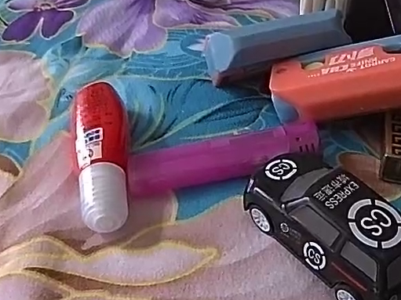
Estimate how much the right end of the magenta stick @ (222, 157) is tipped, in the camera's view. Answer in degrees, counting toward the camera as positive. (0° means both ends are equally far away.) 1
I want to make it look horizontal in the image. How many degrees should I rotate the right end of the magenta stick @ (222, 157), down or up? turn it 15° down
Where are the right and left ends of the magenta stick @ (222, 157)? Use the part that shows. (318, 132) and (127, 182)
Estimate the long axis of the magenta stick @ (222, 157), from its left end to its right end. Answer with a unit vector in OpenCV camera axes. x=0.96, y=-0.26, z=-0.05
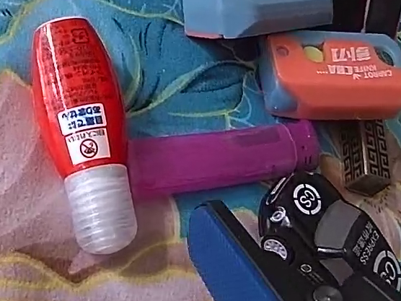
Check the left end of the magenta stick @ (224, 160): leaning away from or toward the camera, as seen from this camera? toward
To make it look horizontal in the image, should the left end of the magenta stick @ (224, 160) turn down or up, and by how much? turn it 8° up
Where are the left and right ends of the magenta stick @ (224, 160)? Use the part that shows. (128, 171) and (318, 145)
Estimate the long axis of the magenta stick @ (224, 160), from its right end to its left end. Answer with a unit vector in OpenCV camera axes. x=-0.90, y=0.09, z=-0.43
